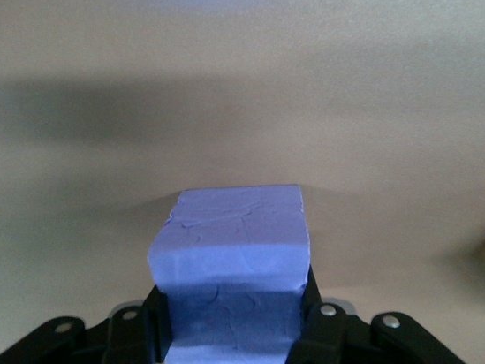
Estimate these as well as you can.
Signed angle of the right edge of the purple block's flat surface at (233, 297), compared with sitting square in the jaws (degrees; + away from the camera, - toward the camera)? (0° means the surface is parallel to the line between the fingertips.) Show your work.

Normal (right, down, forward): x=-0.08, y=0.31, z=-0.95
Line between the fingertips: x=1.00, y=-0.01, z=-0.05
Result: -2

